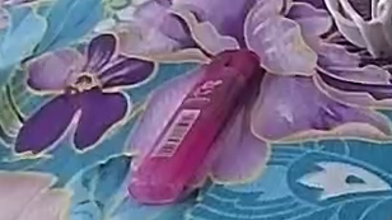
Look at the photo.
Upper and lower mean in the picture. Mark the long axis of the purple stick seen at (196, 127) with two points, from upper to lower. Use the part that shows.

(250, 49) and (144, 207)

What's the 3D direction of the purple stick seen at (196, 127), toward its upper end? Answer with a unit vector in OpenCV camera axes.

[0.41, -0.59, 0.69]

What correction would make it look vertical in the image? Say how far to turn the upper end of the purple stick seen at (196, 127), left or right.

Turn it left by 34°.

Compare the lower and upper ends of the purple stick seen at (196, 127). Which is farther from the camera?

The upper end.

